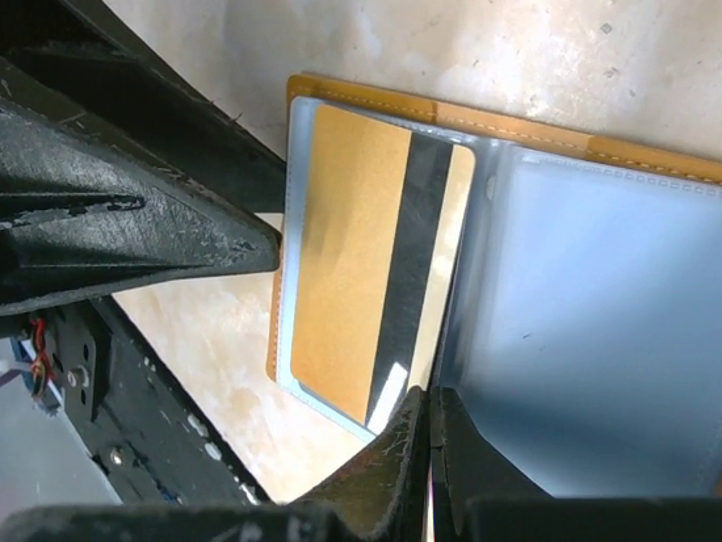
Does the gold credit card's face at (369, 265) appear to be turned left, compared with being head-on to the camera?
yes

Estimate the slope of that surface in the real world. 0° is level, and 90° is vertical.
1 degree

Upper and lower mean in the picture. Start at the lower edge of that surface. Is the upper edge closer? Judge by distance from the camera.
yes

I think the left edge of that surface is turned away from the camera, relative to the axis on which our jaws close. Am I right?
yes

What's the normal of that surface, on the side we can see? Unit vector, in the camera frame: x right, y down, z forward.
x=-0.71, y=0.15, z=-0.68

